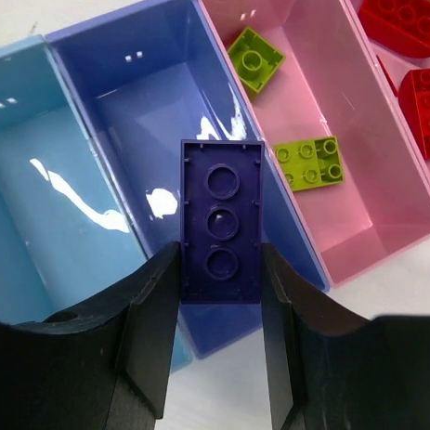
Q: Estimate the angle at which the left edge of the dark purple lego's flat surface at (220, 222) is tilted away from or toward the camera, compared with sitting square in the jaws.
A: Toward by 1 deg
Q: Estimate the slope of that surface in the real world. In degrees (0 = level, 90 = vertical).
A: 10 deg
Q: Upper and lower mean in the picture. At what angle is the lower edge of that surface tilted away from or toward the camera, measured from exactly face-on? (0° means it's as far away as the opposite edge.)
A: Away by 5 deg
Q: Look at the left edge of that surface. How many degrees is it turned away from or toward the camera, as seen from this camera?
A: Away by 2 deg
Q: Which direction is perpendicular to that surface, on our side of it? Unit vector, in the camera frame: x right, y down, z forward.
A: (-0.05, 0.07, -1.00)
